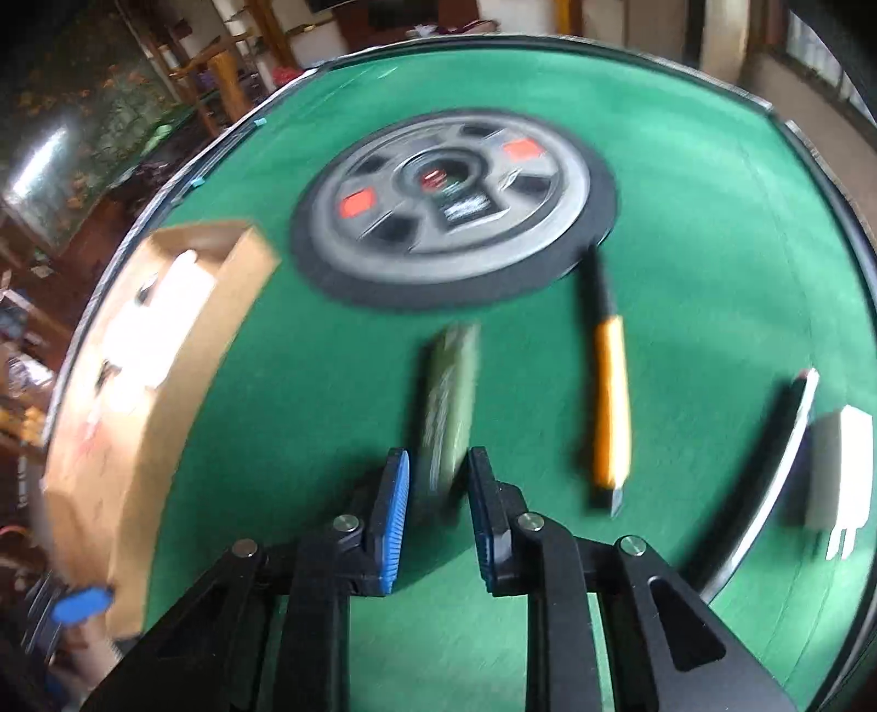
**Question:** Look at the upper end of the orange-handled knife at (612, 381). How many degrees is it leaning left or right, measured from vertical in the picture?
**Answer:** 2 degrees left.

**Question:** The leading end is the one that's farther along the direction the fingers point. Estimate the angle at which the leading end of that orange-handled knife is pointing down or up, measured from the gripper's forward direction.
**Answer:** 53 degrees up.

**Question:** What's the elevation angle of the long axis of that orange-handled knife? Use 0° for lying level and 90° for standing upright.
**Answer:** 1 degree.

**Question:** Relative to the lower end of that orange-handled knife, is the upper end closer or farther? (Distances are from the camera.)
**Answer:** Farther.

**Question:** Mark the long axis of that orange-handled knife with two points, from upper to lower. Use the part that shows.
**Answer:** (597, 246) and (608, 516)

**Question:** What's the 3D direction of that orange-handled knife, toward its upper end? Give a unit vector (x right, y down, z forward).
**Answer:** x=0.15, y=-0.90, z=0.40

